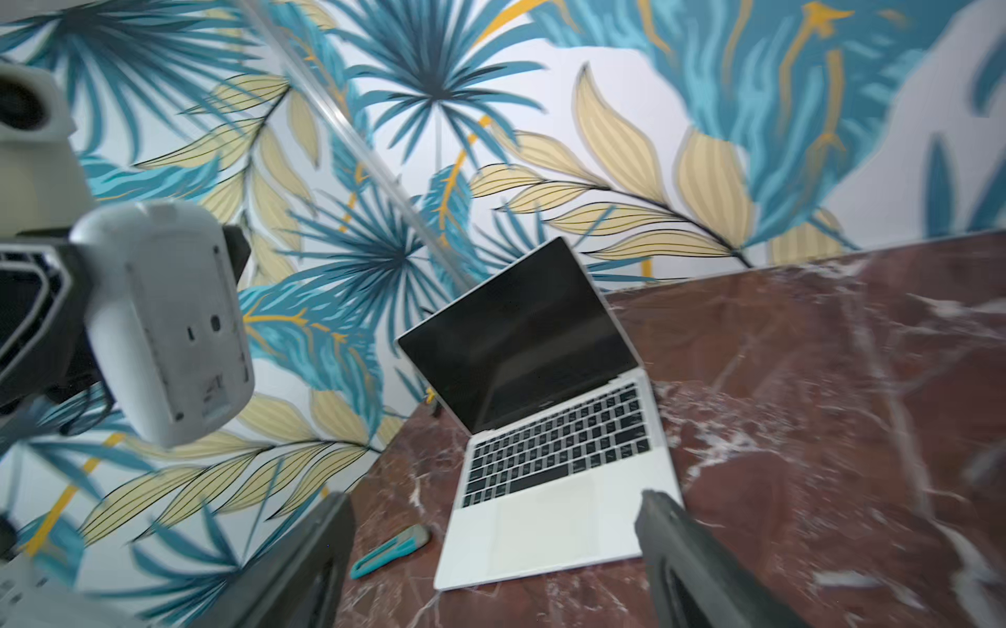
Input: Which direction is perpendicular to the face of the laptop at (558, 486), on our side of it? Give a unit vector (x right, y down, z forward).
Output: (-0.58, -0.73, -0.36)
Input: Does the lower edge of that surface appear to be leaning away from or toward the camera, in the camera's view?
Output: Toward
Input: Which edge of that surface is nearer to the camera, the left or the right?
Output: Right
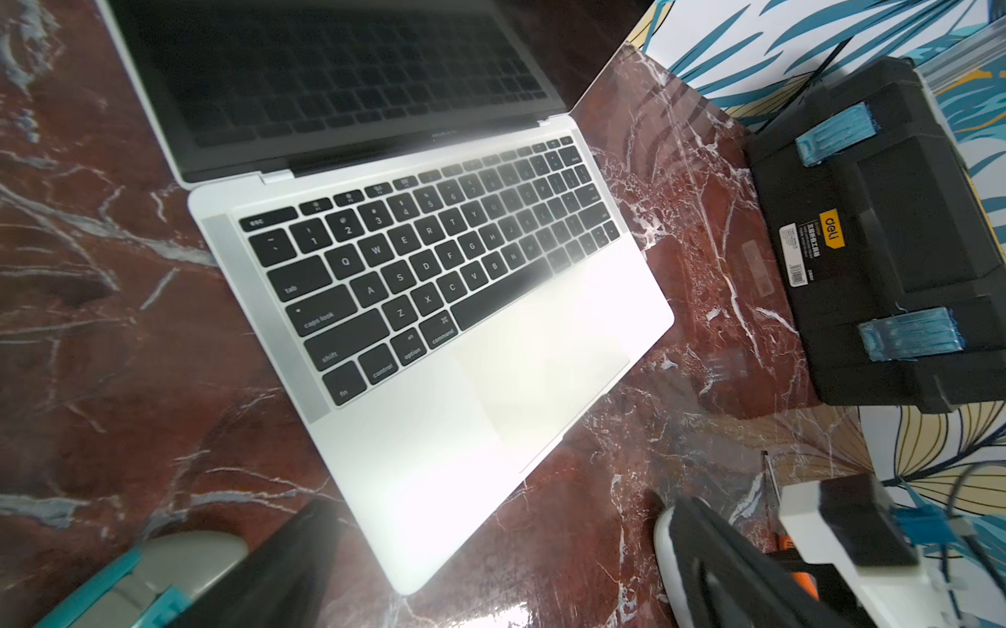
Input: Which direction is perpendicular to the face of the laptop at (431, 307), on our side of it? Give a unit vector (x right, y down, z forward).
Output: (0.51, -0.25, -0.82)
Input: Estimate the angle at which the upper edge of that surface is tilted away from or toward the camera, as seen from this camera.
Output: 16 degrees away
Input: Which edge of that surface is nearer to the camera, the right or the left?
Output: Left
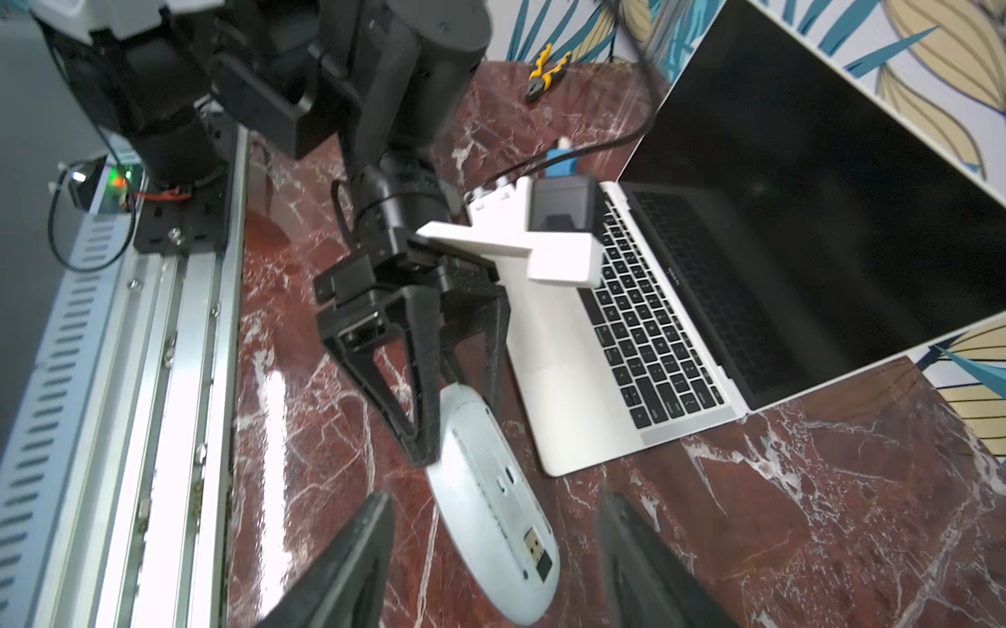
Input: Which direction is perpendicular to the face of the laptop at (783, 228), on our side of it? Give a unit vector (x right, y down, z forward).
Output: (-0.93, 0.13, -0.34)
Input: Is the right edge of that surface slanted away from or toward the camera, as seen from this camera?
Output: Toward
